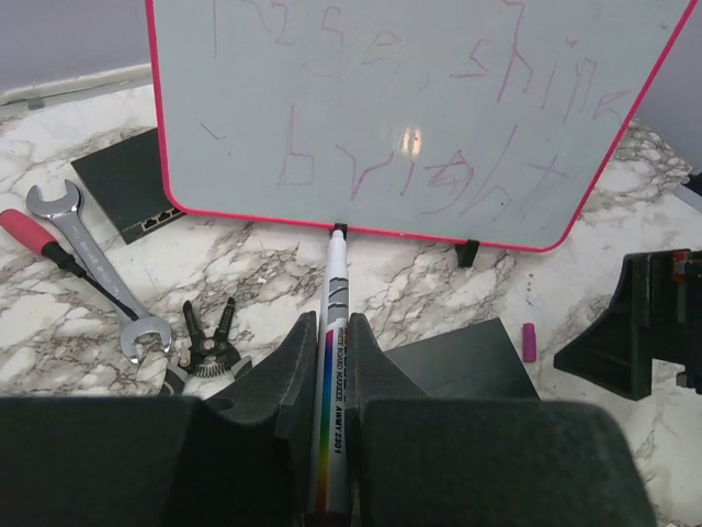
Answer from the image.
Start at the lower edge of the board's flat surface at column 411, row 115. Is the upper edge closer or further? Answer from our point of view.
closer
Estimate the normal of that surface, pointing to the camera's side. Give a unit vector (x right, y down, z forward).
x=0.05, y=0.60, z=-0.80
